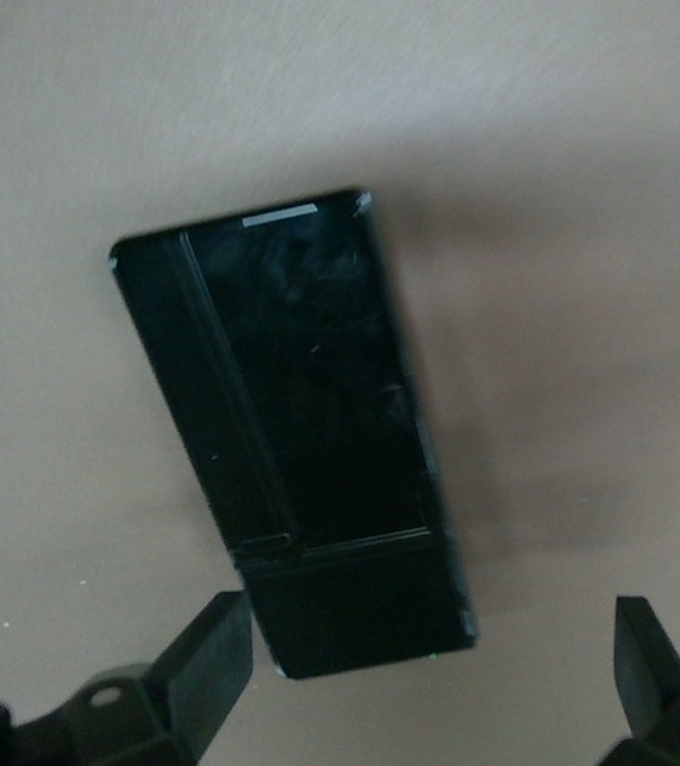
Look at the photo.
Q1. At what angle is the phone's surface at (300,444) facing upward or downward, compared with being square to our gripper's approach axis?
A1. 14 deg down

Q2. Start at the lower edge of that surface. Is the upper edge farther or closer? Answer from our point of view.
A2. closer

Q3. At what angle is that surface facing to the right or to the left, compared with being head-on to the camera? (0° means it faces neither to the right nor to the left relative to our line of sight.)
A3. 11 deg left

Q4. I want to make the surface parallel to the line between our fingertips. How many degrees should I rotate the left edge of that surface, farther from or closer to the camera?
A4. turn it 5 deg farther from the camera

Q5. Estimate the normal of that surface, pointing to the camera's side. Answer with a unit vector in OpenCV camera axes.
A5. x=-0.12, y=0.35, z=-0.93

